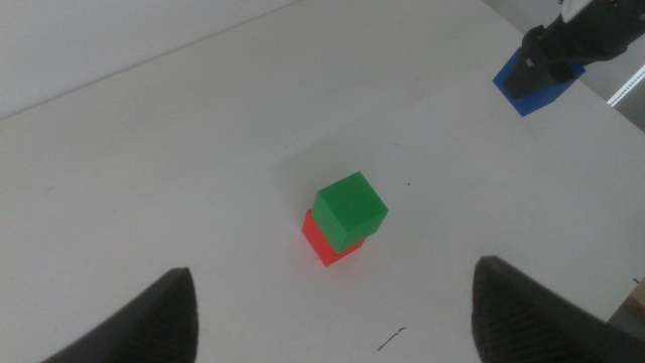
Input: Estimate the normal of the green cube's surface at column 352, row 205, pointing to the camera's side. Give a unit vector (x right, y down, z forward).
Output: (0.10, -0.45, -0.89)
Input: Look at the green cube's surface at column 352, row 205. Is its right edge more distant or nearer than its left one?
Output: More distant
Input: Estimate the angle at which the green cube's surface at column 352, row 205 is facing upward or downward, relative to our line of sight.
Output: 24° upward
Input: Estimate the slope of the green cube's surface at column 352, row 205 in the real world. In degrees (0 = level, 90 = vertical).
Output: 5°
